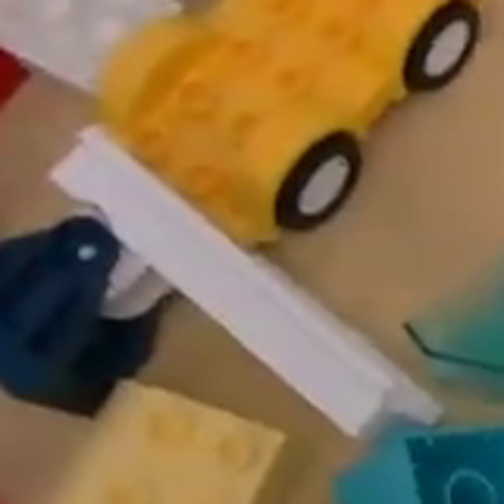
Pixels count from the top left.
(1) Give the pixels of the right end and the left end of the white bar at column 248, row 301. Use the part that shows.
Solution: column 418, row 439 and column 63, row 150
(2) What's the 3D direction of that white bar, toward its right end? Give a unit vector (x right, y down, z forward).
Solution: [0.67, 0.59, -0.44]
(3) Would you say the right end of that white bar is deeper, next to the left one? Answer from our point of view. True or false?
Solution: False
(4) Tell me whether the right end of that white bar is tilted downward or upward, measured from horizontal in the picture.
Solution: Down
